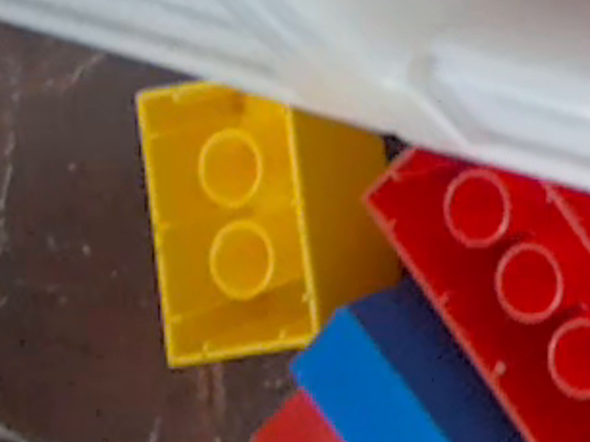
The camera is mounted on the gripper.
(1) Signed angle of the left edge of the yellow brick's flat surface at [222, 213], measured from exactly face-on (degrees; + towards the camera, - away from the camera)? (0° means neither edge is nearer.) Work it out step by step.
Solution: Normal (right, down, forward): x=-0.65, y=0.19, z=-0.74
Result: -43
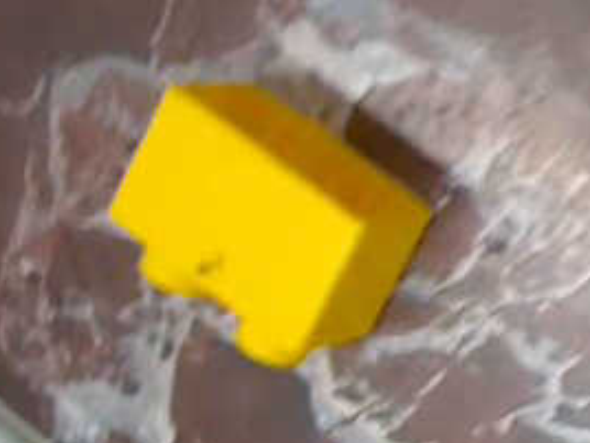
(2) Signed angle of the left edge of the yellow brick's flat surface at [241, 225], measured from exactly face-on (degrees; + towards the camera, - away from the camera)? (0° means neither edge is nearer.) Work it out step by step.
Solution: Normal (right, down, forward): x=-0.58, y=0.12, z=-0.80
Result: -37
